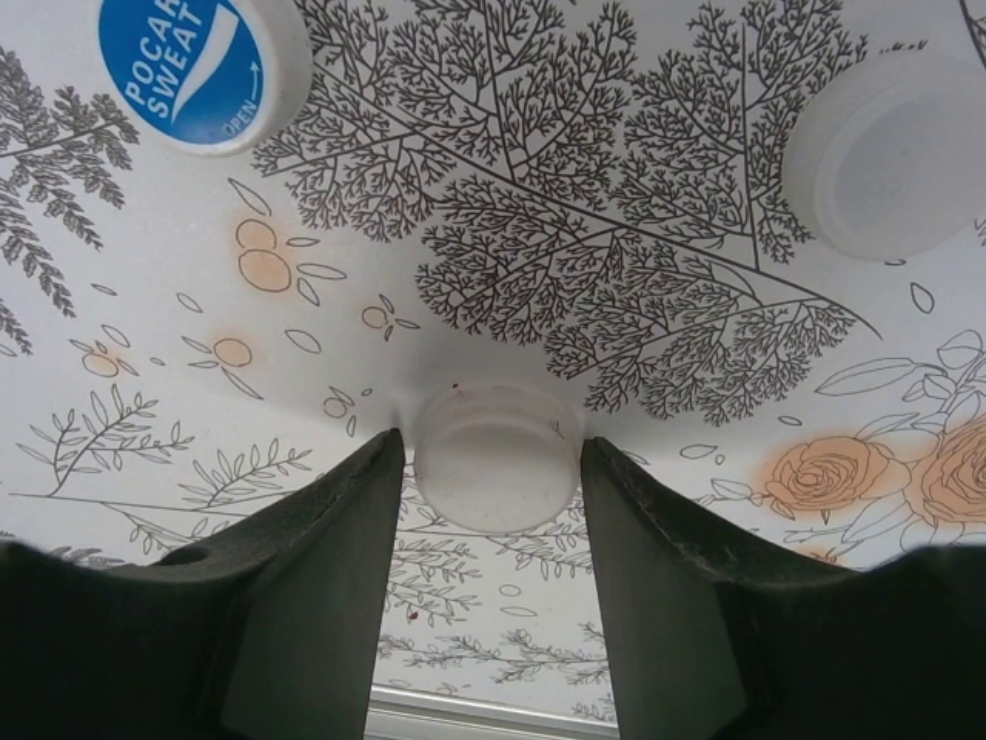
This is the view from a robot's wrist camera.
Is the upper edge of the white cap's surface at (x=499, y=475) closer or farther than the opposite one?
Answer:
closer
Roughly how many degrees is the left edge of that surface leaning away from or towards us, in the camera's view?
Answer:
0 deg
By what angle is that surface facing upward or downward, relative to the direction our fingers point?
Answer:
up by 20 deg
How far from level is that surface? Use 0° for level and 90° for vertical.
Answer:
6 deg
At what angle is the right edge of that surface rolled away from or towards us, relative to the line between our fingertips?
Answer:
0 deg
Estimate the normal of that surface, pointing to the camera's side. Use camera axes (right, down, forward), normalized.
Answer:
[-0.01, 0.50, -0.87]
